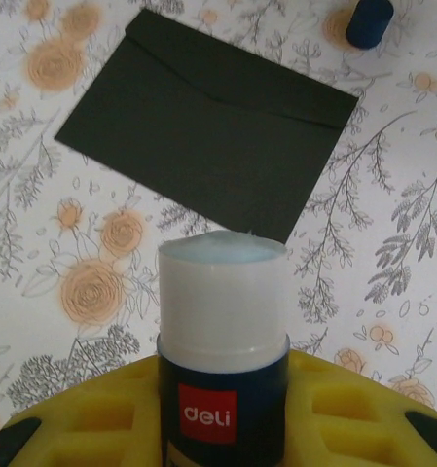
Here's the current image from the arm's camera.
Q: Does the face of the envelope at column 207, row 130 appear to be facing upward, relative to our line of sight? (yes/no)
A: Yes.
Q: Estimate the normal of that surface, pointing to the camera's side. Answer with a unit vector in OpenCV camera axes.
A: [-0.04, -0.24, -0.97]
